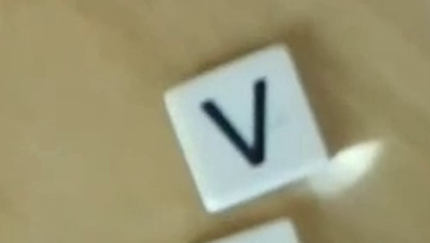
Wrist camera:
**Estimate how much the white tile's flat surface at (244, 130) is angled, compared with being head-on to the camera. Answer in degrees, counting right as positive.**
3

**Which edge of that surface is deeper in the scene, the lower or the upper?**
Upper.

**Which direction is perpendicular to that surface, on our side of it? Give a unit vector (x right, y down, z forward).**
x=0.02, y=-0.18, z=-0.98

